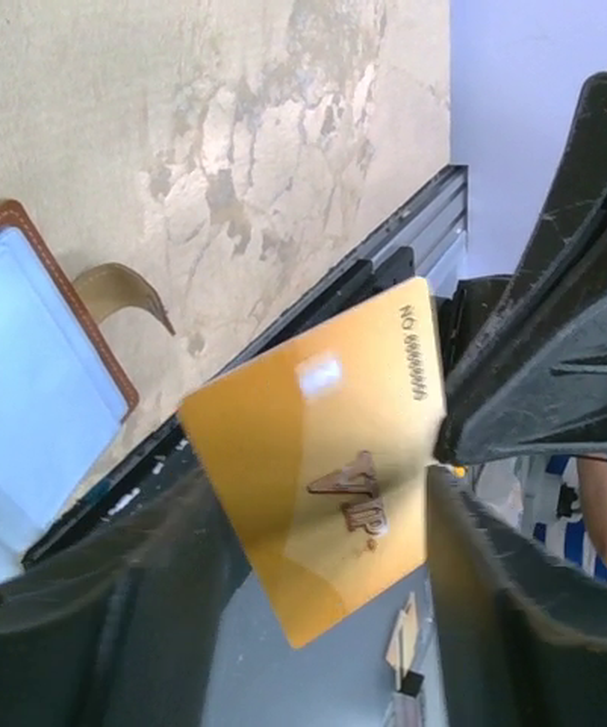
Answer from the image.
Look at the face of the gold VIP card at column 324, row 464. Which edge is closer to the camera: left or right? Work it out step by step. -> Normal (right, down, forward): (0.42, 0.43, -0.80)
Result: The left edge
